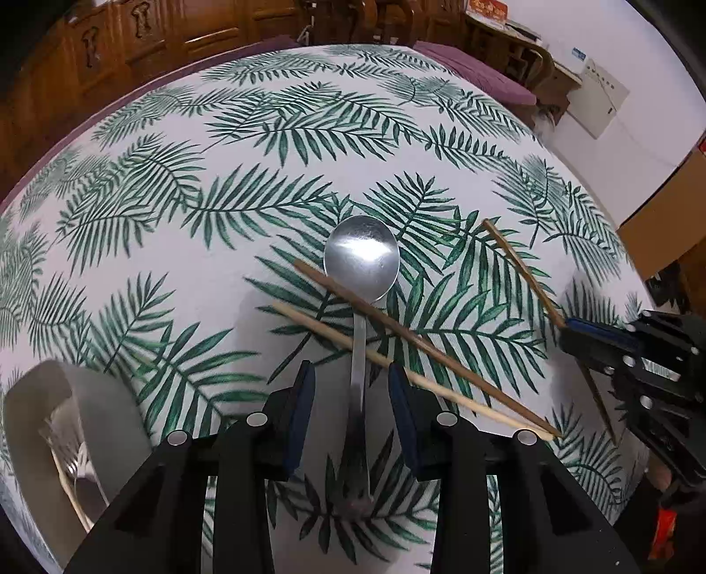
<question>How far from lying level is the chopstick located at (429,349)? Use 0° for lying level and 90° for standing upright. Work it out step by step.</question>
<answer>Ends: left (294,261); right (560,436)
Axis, right to left (right, down, forward): x=-0.83, y=-0.54, z=0.13
Up: x=0.10, y=-0.42, z=-0.90
Result: 2 degrees</answer>
